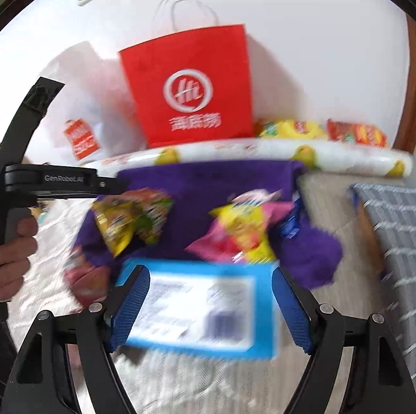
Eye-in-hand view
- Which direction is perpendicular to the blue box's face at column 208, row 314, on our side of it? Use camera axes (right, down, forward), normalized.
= (-0.15, -0.67, -0.73)
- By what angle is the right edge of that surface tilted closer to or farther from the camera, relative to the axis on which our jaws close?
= Closer by 8 degrees.
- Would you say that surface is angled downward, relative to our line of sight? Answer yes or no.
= No.
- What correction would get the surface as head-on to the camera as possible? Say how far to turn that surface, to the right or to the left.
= Turn it right by 9 degrees.
